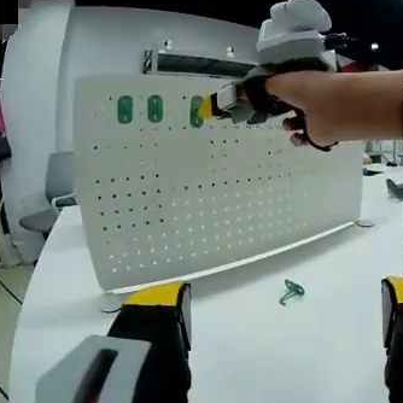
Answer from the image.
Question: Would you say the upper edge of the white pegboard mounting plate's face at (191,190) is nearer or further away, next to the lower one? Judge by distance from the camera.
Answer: nearer

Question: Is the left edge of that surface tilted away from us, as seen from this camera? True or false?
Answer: false

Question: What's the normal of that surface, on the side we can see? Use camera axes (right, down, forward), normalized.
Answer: x=0.36, y=0.22, z=-0.91

